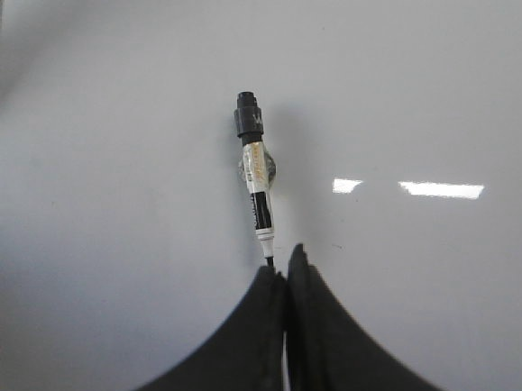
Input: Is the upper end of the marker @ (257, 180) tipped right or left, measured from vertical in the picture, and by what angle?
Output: 9 degrees left
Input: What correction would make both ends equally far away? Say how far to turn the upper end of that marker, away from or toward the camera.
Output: turn it 7 degrees toward the camera
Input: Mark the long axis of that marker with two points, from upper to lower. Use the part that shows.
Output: (243, 92) and (271, 266)
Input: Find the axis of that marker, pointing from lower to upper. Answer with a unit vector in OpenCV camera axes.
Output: (-0.16, -0.98, 0.08)
